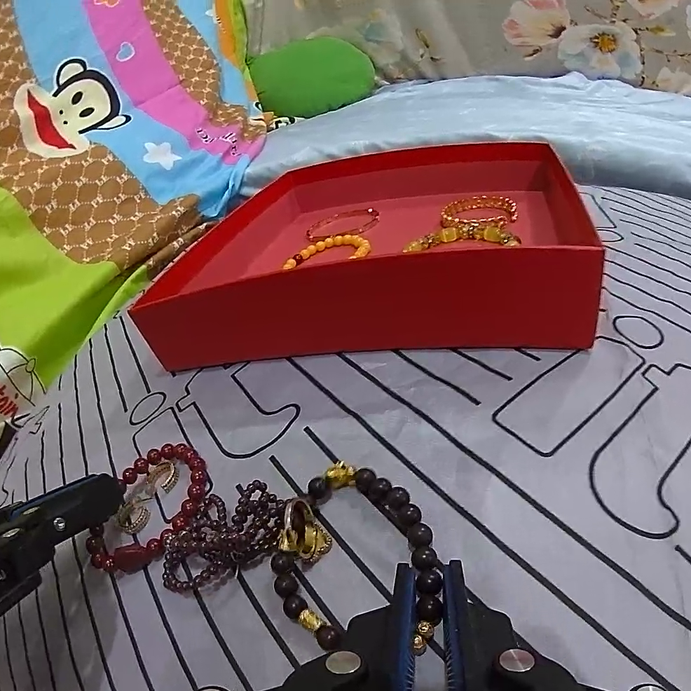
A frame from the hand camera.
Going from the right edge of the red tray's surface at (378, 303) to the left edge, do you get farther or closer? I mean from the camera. Farther.
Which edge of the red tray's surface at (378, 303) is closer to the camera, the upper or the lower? Upper.
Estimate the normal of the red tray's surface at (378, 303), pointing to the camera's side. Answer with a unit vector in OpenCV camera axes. x=-0.25, y=0.65, z=-0.72
